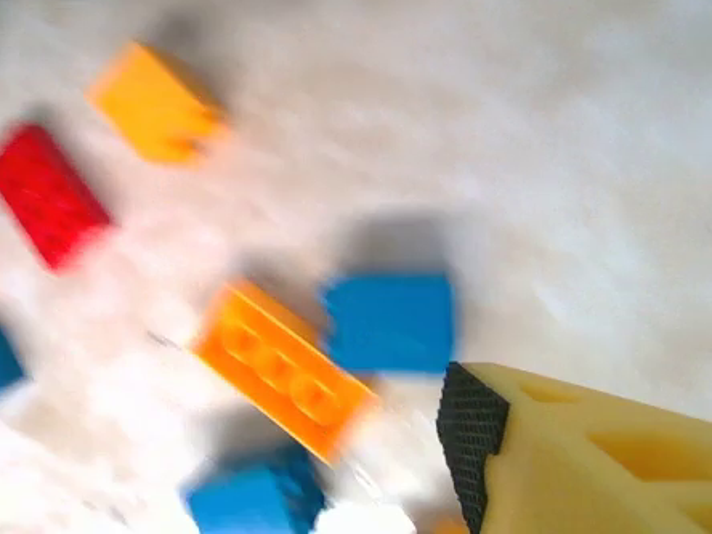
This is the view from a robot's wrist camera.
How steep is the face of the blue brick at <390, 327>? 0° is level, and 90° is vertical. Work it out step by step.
Normal (right, down, forward): x=-0.19, y=0.12, z=-0.97
Up: x=-0.17, y=0.12, z=-0.98
Result: 1°
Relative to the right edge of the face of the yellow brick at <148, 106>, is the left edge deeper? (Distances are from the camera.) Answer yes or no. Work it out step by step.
Normal (right, down, forward): x=-0.17, y=0.12, z=-0.98
Result: Yes
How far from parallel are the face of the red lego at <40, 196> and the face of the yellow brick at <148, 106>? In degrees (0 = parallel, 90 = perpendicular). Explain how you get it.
Normal (right, down, forward): x=-0.14, y=0.11, z=-0.98
Other normal: x=-0.17, y=0.12, z=-0.98
Result: 2°
